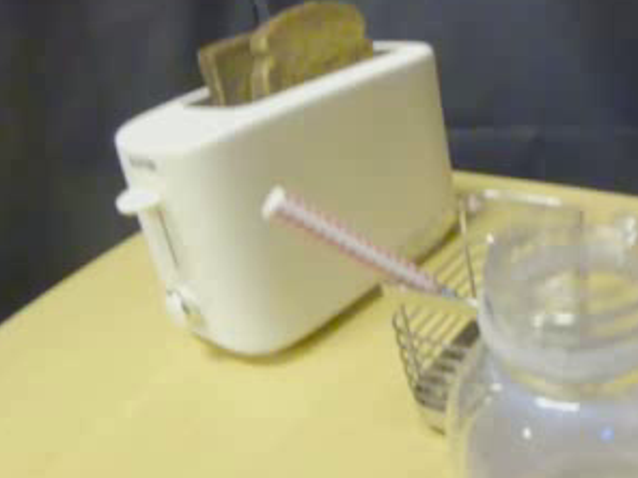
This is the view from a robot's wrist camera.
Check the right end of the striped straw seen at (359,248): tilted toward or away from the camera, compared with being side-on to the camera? Away
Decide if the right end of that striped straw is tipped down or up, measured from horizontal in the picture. Down
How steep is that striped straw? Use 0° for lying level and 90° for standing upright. 52 degrees
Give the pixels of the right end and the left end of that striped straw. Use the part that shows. (453,299) and (267,195)
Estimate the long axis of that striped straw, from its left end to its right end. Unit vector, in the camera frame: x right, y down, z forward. (0.84, 0.52, 0.17)
